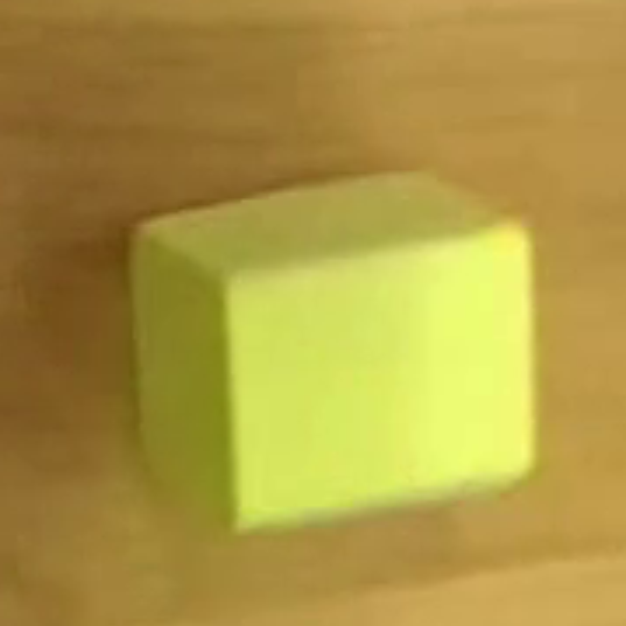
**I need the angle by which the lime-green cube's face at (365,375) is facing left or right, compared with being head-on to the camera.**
26 deg right

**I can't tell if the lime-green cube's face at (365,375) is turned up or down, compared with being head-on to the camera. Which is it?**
down

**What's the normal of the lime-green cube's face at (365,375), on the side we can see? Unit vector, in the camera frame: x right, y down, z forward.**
(0.42, 0.12, -0.90)

